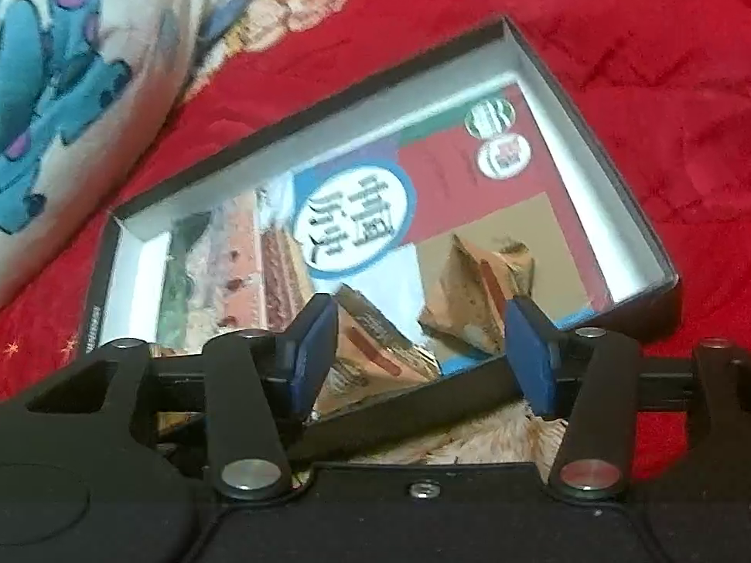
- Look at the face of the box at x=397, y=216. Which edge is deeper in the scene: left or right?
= The left edge.
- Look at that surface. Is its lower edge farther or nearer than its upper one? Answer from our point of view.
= Nearer.
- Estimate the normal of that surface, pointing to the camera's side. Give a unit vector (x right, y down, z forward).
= x=-0.44, y=-0.50, z=-0.75
